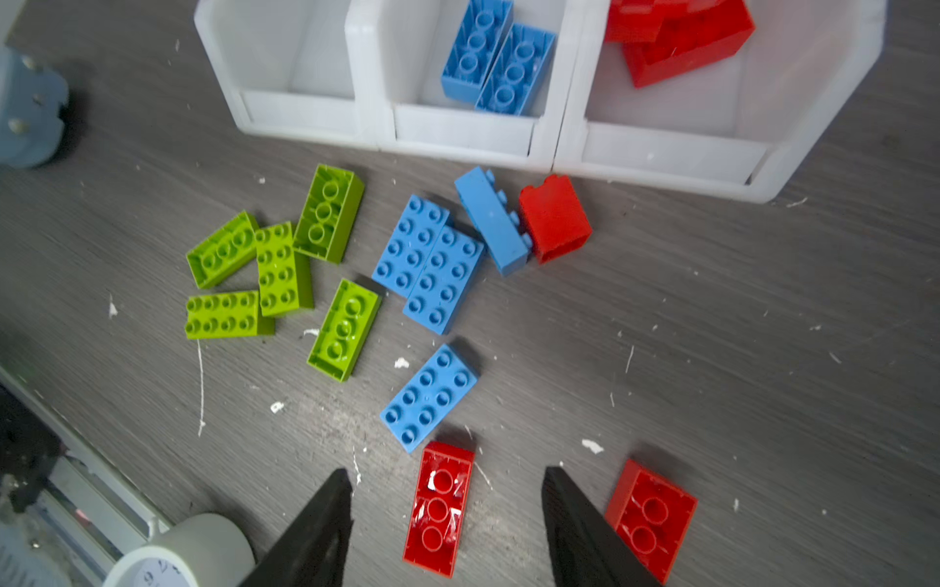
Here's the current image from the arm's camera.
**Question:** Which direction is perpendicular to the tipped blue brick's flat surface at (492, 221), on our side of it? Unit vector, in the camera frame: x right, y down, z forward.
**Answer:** [-0.14, -0.11, -0.98]

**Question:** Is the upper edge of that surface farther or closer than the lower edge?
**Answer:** farther

